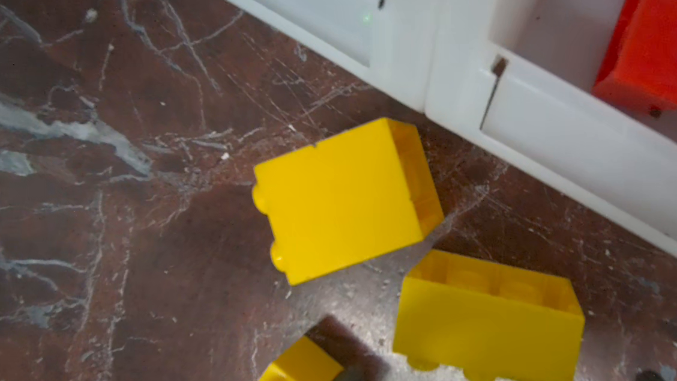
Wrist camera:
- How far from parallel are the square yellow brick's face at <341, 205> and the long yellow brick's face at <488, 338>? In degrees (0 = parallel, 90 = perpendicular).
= 0°
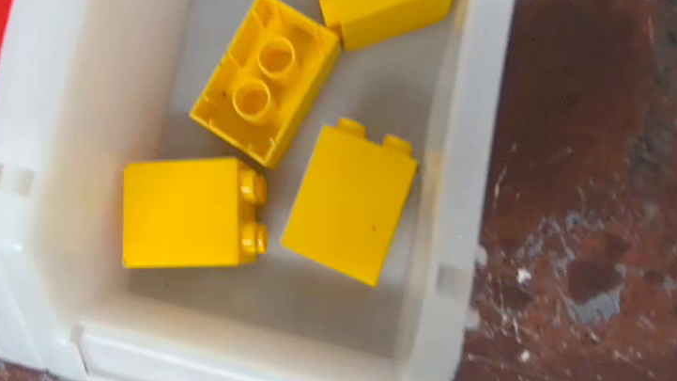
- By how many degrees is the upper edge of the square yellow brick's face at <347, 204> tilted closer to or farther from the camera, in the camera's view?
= 3° farther
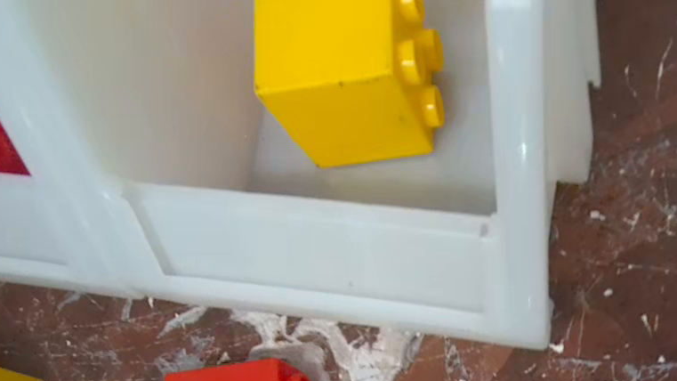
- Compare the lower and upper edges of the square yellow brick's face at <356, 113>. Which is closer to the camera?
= Upper
